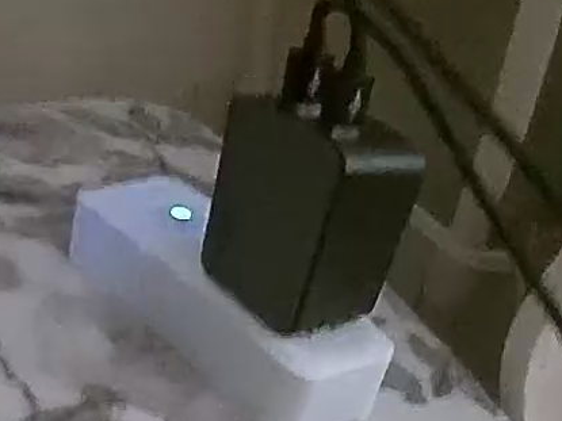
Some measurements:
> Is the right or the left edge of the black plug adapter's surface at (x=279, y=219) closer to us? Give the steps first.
Normal (right, down, forward): (-0.66, 0.16, -0.73)
Result: the right edge
